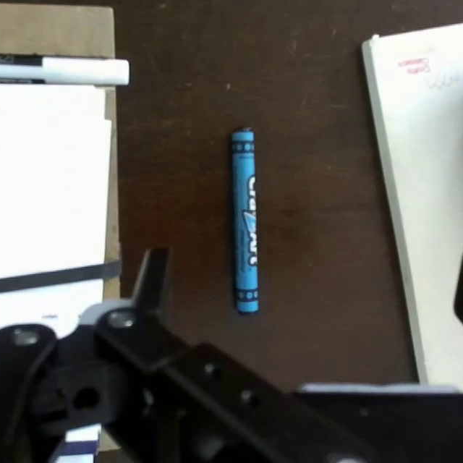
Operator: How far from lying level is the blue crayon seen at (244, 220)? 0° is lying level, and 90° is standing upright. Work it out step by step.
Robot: Ends: lower (246, 313); upper (243, 128)
Axis, upper to lower (right, down, forward): (0.02, 0.99, 0.16)
Up: (0.20, 0.11, -0.97)
Result: 3°.
